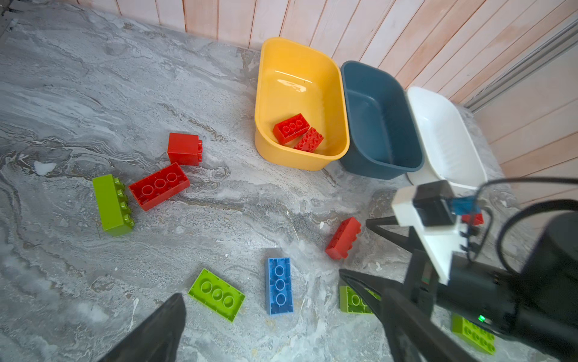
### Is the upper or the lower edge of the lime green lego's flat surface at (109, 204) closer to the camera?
the lower edge

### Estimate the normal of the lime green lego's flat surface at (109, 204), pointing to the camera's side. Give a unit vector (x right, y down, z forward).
(0.30, -0.42, -0.85)

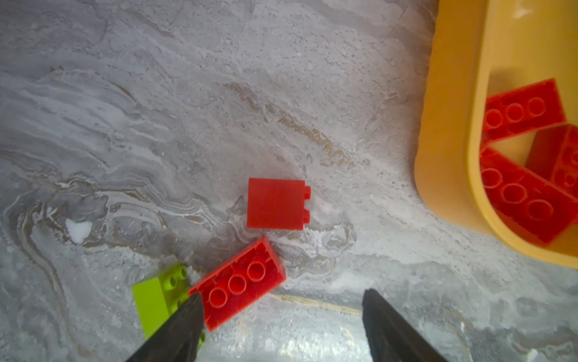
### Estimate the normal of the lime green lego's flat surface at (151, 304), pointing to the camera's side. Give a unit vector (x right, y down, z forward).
(0.02, -0.07, -1.00)

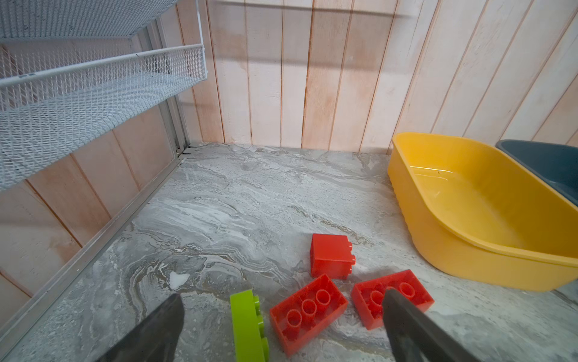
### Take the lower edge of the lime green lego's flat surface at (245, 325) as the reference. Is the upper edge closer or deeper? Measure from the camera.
deeper

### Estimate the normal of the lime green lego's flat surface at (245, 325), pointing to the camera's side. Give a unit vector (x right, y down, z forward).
(0.02, -0.82, -0.57)

